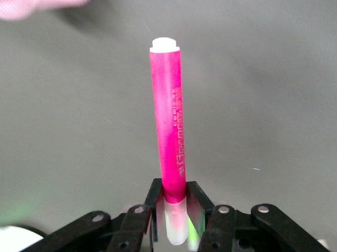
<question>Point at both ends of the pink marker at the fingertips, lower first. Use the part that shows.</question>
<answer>(178, 244) and (163, 37)</answer>
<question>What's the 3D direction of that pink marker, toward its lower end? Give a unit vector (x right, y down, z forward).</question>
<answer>x=0.06, y=0.88, z=0.46</answer>
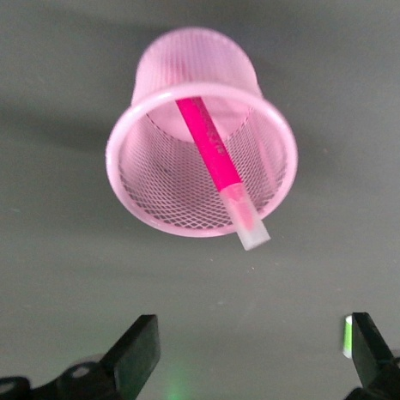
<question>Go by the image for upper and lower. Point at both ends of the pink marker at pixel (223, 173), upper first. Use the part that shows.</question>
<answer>(187, 96) and (256, 246)</answer>
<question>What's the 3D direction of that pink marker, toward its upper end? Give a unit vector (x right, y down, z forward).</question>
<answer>x=-0.39, y=-0.90, z=0.19</answer>
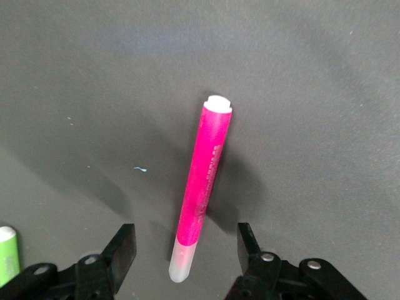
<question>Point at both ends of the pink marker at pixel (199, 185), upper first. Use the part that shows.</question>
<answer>(221, 96) and (175, 282)</answer>
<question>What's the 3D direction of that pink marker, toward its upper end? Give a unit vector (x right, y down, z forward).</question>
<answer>x=0.21, y=-0.89, z=-0.41</answer>
